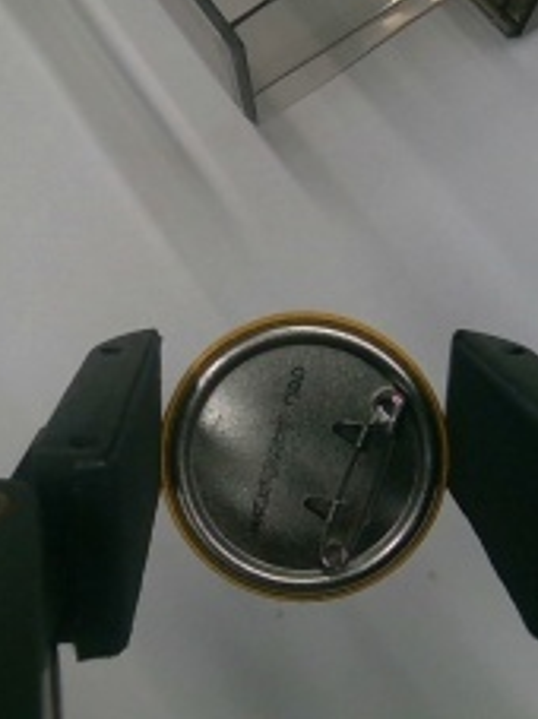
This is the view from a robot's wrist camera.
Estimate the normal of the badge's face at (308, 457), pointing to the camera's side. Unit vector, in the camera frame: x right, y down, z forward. (0.03, -0.05, -1.00)
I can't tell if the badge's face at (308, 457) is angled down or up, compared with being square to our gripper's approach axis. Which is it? Up
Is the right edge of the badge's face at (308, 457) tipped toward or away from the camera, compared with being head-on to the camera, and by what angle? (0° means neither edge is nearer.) Away by 5 deg
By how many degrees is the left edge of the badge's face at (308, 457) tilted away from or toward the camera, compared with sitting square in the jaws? Away by 1 deg
